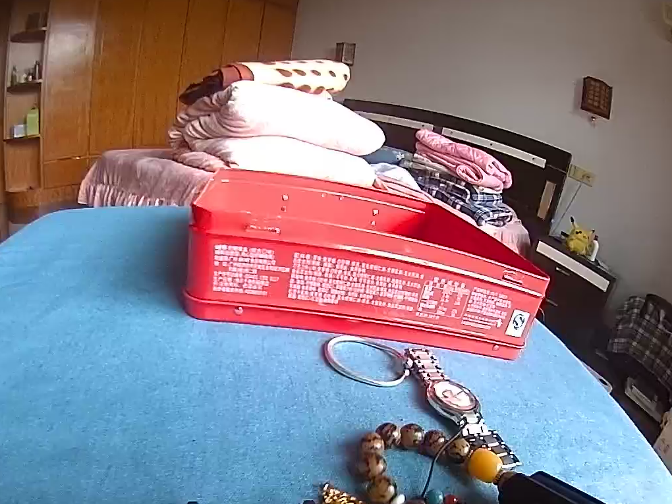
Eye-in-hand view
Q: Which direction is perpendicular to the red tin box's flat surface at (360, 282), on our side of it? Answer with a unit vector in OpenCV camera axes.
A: [0.18, 0.29, -0.94]
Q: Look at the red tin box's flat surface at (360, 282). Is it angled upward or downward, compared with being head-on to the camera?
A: downward
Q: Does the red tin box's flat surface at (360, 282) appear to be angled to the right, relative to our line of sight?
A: yes
